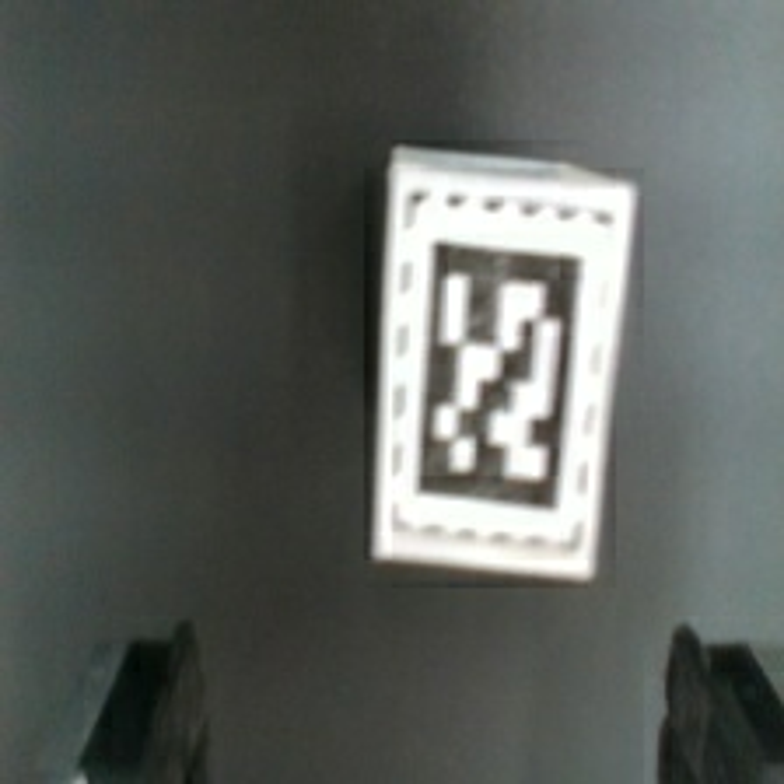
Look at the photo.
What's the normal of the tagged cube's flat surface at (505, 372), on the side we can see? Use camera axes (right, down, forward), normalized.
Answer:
x=-0.01, y=0.32, z=-0.95
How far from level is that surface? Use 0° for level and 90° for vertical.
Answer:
3 deg
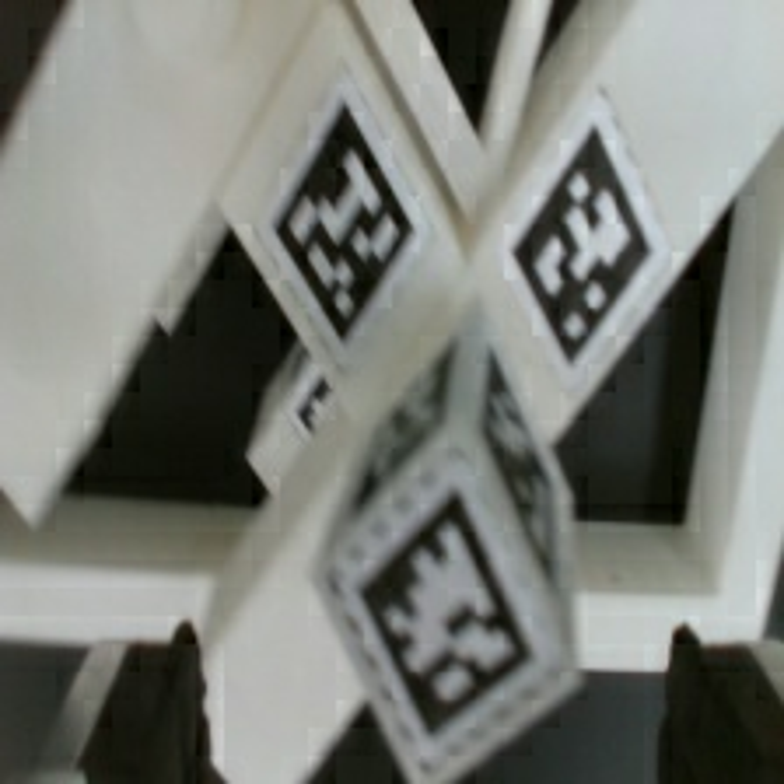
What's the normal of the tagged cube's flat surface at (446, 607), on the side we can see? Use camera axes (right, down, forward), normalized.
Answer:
x=-0.21, y=0.40, z=-0.89
